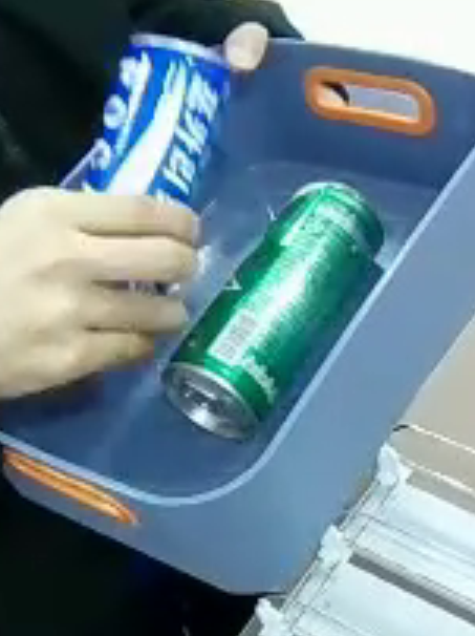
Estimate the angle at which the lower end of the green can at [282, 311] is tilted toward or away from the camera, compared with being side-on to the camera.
toward the camera by 28°
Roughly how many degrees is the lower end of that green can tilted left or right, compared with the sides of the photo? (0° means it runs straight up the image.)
left by 32°
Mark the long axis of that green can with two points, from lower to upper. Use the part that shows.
[209, 430] and [356, 193]
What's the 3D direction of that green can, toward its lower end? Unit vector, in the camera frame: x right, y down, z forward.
[-0.47, 0.76, -0.44]
